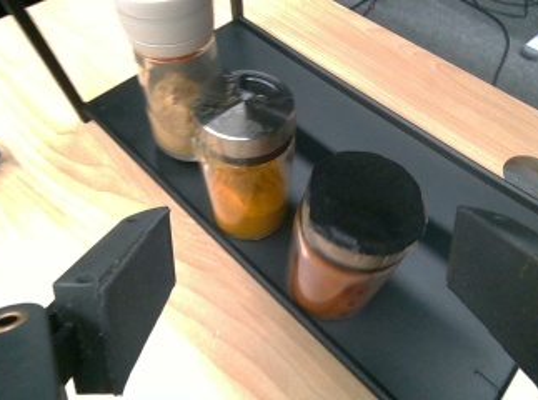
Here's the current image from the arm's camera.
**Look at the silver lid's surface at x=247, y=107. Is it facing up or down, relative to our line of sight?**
Up.

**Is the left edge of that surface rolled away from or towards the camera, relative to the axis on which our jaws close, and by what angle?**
2 degrees away from the camera.

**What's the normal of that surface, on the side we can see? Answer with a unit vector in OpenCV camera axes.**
(-0.05, -0.43, -0.90)

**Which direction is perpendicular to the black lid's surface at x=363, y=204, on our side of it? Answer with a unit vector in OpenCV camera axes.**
(0.02, -0.53, -0.85)

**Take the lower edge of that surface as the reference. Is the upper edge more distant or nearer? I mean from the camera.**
More distant.

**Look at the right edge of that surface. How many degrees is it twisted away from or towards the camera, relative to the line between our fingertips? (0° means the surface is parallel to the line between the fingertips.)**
2 degrees away from the camera.

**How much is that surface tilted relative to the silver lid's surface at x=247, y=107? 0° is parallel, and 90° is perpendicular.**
7 degrees.

